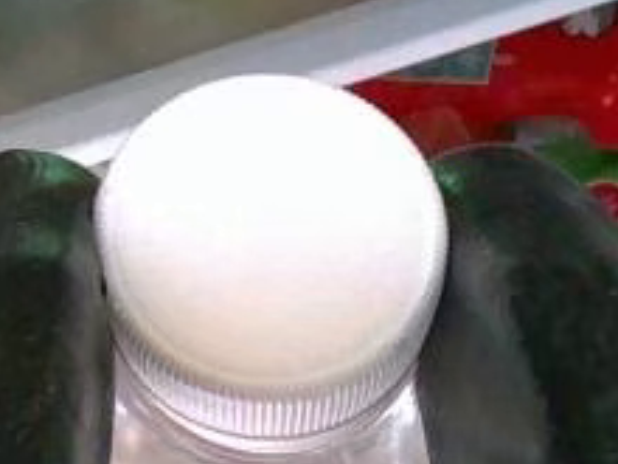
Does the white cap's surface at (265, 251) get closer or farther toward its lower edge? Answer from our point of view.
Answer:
closer
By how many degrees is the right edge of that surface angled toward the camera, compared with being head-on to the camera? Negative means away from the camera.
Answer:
2
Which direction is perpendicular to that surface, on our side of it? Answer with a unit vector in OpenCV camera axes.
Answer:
(0.01, -0.40, -0.92)
